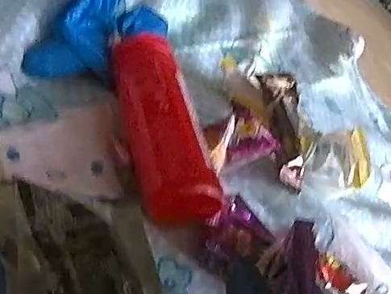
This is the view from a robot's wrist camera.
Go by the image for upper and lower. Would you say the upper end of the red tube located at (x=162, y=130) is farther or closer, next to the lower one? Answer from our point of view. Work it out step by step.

Ends: upper (x=136, y=34); lower (x=186, y=225)
Axis, lower to upper (right, down, forward): [-0.24, -0.79, 0.57]
Result: Farther.

